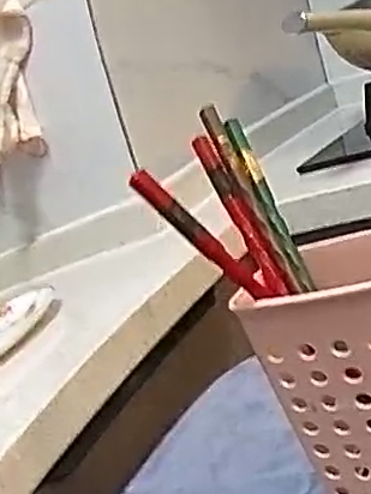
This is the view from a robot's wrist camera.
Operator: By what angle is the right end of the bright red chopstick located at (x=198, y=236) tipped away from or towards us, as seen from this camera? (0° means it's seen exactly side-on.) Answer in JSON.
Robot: {"direction": "away", "degrees": 19}
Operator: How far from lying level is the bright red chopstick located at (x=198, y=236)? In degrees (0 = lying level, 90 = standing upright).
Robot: 66°
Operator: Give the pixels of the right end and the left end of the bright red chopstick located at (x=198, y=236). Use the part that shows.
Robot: (x=264, y=298) and (x=133, y=173)
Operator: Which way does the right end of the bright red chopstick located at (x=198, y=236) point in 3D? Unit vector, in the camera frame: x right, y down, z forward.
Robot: [0.71, 0.63, 0.31]
